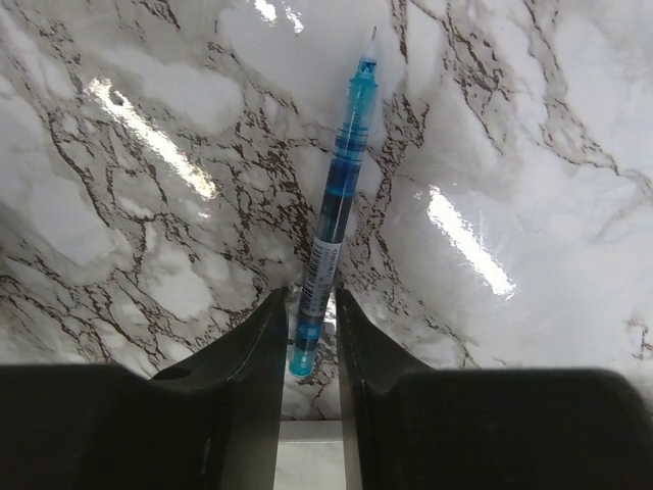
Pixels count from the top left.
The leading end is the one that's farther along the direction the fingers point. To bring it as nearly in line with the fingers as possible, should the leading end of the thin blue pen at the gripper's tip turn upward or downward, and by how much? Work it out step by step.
Ends: upper (377,31); lower (296,376)
Axis, lower to upper (right, down, forward): [0.21, -0.90, -0.38]
Fingers: [0.00, -0.76, 0.65]
Result: turn it down by 63°
